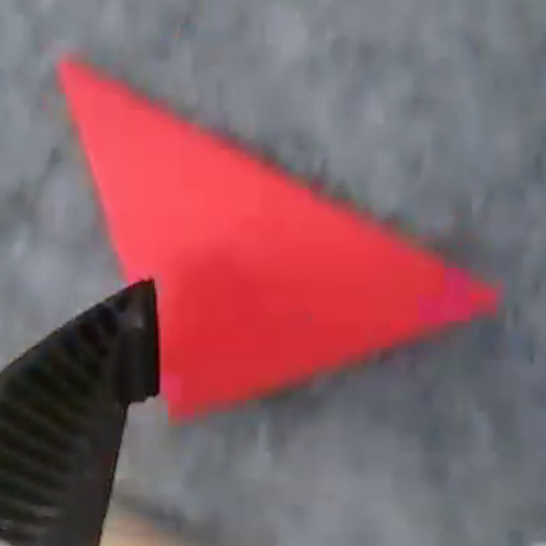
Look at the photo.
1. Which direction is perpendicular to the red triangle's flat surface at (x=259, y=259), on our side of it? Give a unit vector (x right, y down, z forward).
[0.16, 0.14, -0.98]
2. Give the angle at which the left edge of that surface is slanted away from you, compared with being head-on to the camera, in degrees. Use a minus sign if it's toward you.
-8
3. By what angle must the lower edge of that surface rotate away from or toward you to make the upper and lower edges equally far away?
turn it 7 degrees toward me
